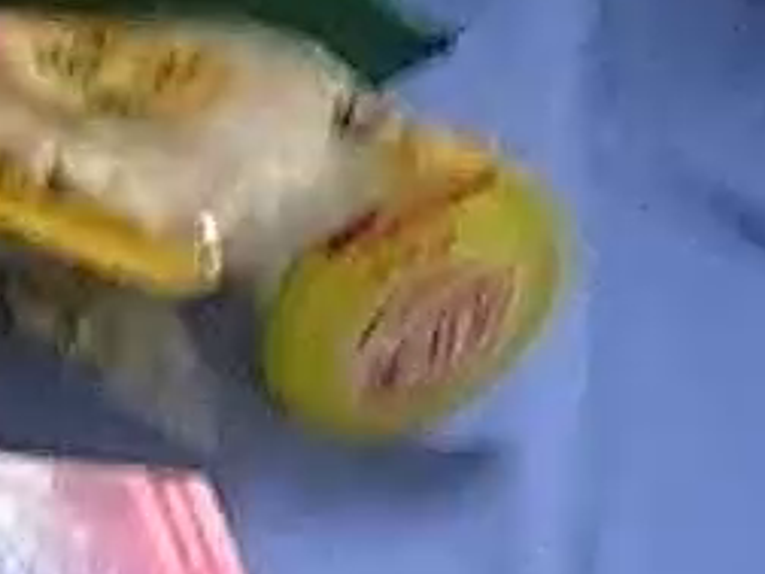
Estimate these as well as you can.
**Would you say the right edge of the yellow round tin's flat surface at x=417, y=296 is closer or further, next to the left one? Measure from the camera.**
further

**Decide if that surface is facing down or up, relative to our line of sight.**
down

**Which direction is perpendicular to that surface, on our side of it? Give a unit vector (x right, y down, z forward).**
[0.53, 0.42, -0.73]

